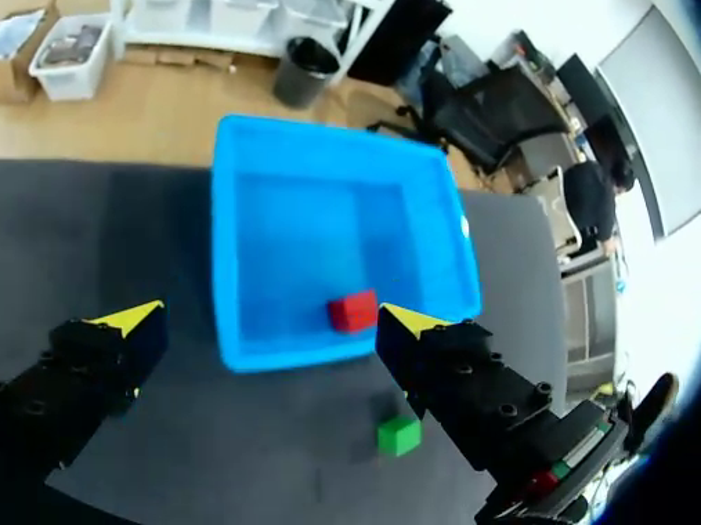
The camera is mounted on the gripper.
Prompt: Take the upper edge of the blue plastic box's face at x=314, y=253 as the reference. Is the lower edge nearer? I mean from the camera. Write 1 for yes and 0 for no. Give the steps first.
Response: Normal (right, down, forward): x=0.53, y=-0.18, z=-0.83
Result: 1

